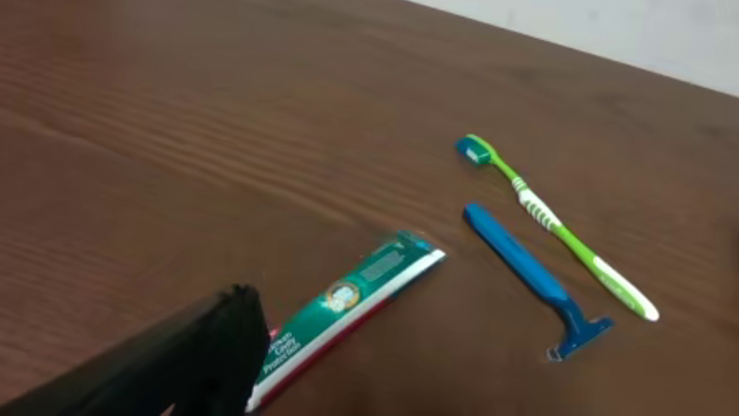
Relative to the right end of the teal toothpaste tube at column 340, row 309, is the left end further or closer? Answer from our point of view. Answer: closer
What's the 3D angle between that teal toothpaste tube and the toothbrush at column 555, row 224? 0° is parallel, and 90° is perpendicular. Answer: 67°
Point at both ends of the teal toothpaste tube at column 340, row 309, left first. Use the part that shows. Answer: column 237, row 398 and column 428, row 234
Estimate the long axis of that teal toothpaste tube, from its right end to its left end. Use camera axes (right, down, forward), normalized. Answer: (-0.64, 0.44, -0.63)
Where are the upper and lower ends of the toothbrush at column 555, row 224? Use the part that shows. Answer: column 466, row 133 and column 653, row 323
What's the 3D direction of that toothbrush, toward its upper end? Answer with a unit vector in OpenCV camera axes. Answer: (-0.44, -0.64, 0.62)
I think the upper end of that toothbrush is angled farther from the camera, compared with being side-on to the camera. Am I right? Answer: yep
